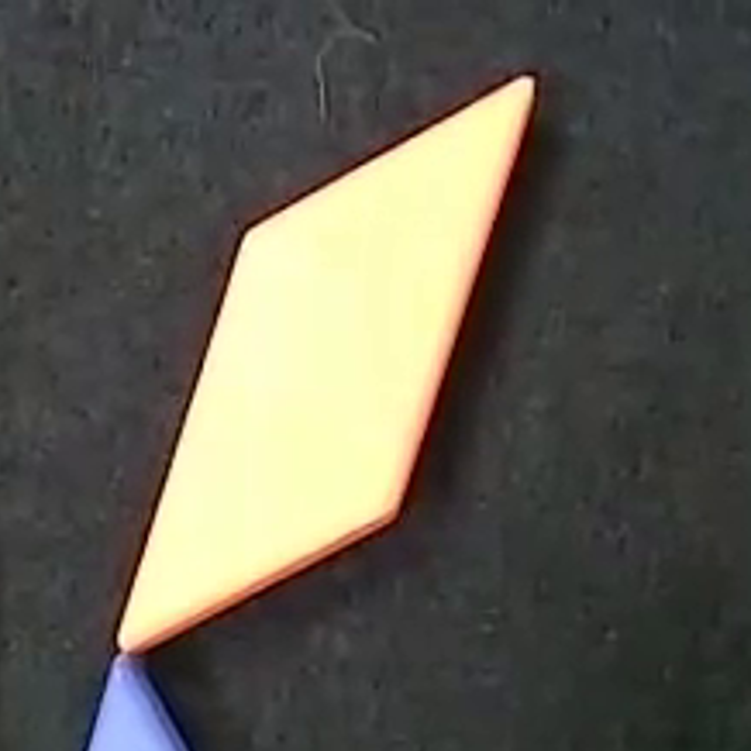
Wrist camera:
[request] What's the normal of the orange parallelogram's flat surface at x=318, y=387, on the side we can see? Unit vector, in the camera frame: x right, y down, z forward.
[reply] x=-0.16, y=-0.26, z=-0.95
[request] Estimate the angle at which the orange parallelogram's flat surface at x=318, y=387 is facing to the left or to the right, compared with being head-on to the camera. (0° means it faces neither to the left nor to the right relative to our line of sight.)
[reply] to the left by 12°
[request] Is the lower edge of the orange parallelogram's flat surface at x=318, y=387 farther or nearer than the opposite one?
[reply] nearer
